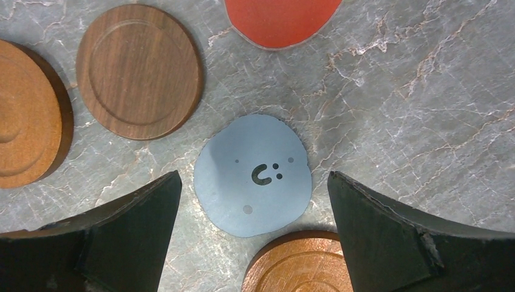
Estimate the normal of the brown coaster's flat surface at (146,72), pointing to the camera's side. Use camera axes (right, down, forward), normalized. x=-0.12, y=0.16, z=-0.98
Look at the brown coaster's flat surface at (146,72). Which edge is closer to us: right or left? Right
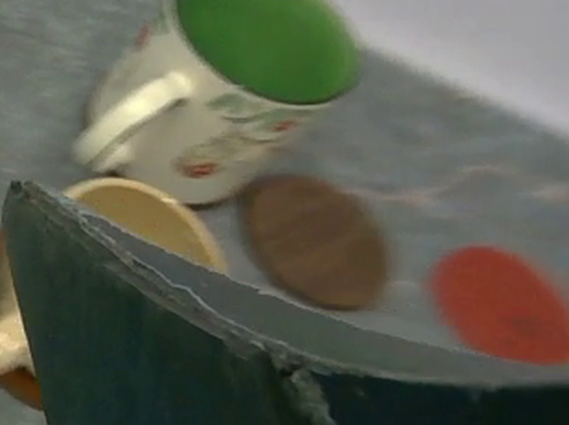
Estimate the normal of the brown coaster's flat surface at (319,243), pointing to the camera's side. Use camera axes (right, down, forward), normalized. x=0.53, y=-0.46, z=-0.71
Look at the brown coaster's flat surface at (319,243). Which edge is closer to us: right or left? Left
